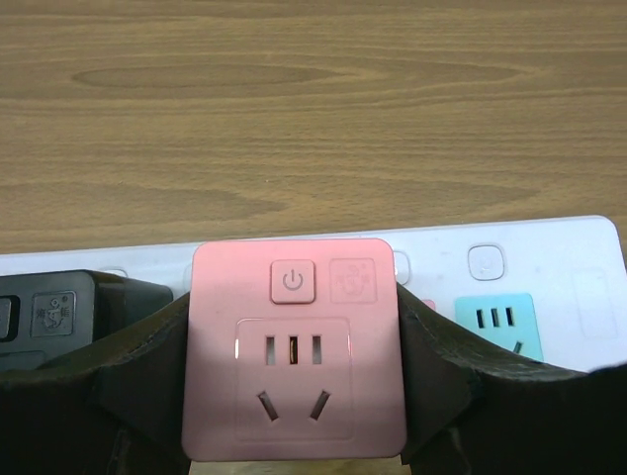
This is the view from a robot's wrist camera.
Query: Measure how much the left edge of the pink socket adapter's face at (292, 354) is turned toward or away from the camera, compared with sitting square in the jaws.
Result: 1 degree toward the camera
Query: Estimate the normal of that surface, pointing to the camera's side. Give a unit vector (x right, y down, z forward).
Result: [0.02, -0.36, -0.93]
